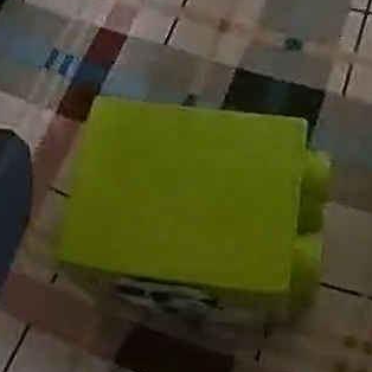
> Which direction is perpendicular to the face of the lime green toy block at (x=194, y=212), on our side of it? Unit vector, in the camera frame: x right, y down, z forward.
[-0.09, -0.25, -0.96]
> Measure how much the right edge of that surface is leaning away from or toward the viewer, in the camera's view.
4° toward.
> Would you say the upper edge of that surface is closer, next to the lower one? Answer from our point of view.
Nope.
